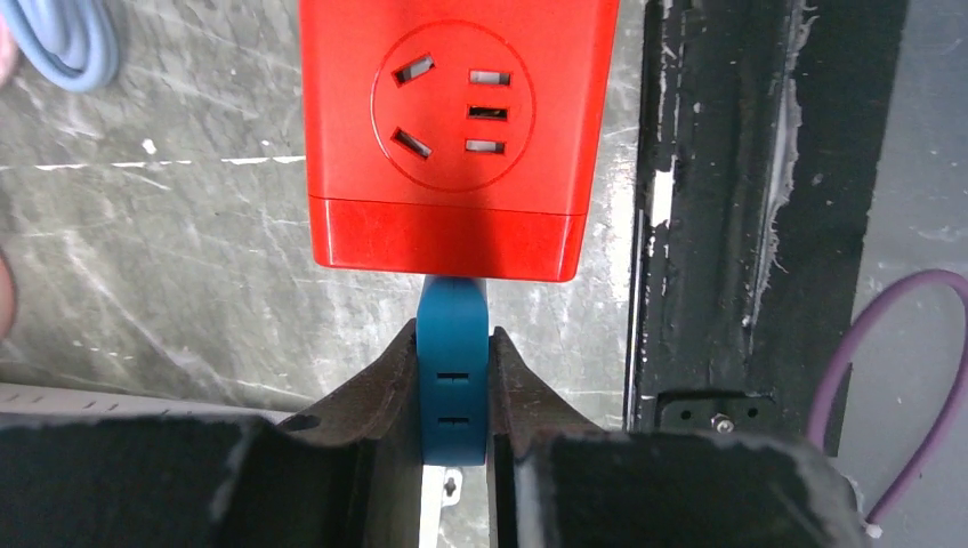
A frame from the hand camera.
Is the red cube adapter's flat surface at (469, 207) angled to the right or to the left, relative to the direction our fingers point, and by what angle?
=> to the right by 1 deg
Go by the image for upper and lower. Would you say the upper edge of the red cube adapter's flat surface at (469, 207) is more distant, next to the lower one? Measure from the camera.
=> no
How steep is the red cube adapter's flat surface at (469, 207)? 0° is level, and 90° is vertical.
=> 6 deg
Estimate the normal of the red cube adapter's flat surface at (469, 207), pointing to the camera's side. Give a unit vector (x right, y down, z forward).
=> [0.01, 0.37, -0.93]
